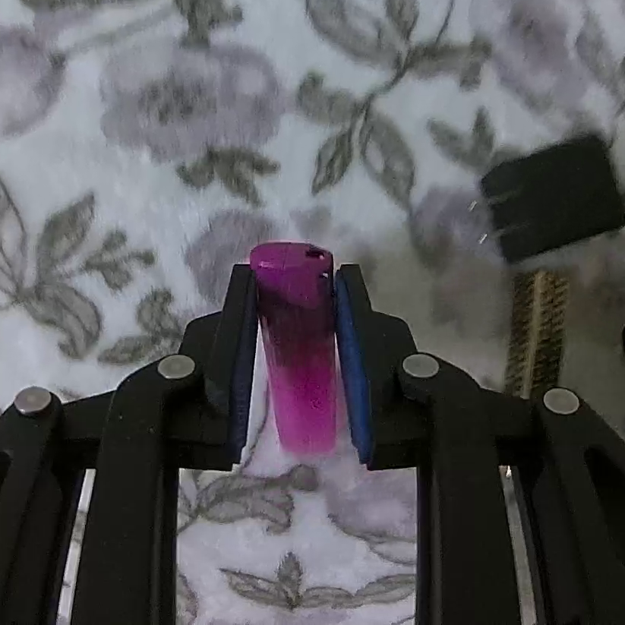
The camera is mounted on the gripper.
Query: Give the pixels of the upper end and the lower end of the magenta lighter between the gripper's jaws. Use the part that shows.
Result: (291, 241) and (309, 457)
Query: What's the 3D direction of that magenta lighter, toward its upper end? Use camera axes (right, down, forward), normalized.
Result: [-0.06, -0.85, -0.52]
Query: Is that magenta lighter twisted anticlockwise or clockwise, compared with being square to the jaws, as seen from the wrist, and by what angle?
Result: 5 deg anticlockwise
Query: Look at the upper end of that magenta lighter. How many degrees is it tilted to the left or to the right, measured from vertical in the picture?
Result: 5 deg to the left
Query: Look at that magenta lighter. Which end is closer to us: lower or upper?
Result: the upper end
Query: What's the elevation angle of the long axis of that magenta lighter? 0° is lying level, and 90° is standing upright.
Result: 31 deg
